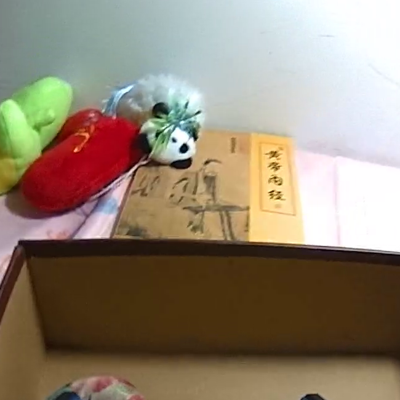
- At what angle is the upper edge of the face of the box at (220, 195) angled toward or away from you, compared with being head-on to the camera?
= 54° away from me
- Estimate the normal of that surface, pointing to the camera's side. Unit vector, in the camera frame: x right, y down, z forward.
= x=0.06, y=-0.80, z=-0.60
